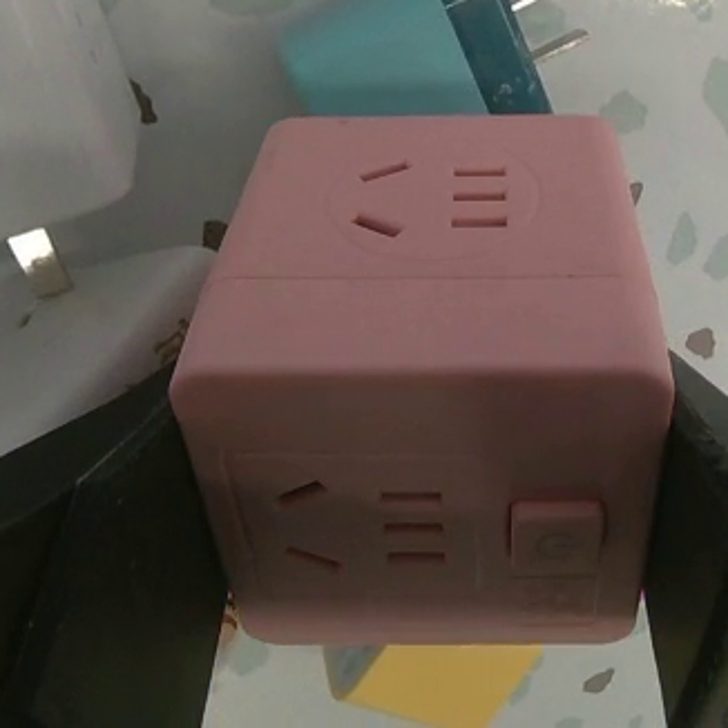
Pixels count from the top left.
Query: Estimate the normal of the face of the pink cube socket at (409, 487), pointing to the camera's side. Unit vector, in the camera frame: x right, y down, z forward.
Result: (-0.13, 0.66, -0.74)
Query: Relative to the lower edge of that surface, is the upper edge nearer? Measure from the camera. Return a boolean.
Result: true
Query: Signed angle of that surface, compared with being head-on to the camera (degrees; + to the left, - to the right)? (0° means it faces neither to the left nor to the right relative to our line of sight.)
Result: 7
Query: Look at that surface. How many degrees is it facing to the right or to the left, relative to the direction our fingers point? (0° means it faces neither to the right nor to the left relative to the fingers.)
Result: left by 2°
